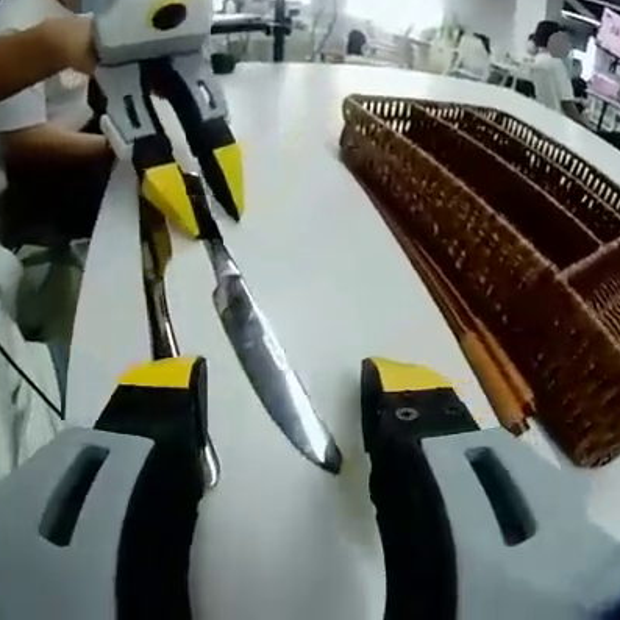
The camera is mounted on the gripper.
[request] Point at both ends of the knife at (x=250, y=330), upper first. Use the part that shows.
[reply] (x=185, y=173) and (x=325, y=478)
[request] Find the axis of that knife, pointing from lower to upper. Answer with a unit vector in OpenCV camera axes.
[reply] [-0.45, -0.72, 0.52]
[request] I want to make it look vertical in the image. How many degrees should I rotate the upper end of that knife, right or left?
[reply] turn it right by 25°
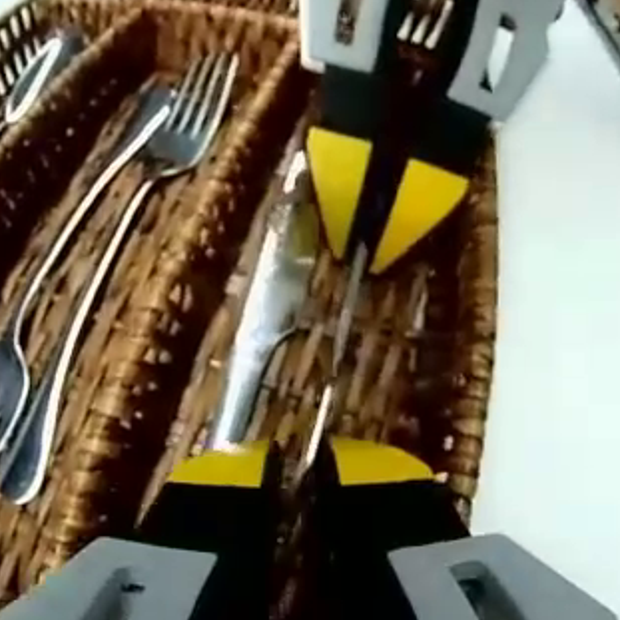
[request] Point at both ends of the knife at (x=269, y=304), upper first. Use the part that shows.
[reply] (x=316, y=155) and (x=222, y=453)
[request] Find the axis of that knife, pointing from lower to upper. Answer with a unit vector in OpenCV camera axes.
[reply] [0.24, -0.89, 0.38]
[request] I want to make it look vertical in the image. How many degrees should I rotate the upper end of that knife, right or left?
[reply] turn it left by 18°
